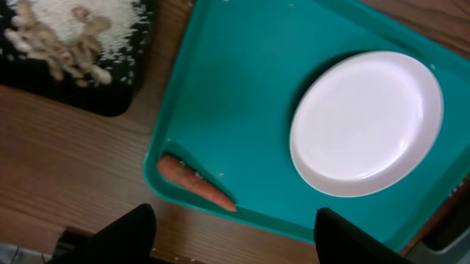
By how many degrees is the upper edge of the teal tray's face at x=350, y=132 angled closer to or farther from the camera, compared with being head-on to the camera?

24 deg closer to the camera

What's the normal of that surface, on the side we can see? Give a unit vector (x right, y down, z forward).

(0.04, 0.37, -0.93)

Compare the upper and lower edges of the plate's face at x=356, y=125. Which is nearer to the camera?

the upper edge

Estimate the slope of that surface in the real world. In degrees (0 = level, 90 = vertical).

1 deg

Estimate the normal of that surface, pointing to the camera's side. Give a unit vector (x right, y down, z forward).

(0.05, 0.38, -0.92)

